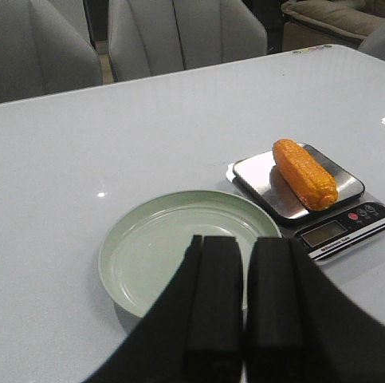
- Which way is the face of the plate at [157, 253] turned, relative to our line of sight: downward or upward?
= upward
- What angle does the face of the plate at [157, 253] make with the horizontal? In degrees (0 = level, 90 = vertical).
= 3°
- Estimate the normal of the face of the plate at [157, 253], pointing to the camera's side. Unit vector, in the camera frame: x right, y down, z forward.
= (0.00, -0.79, -0.62)
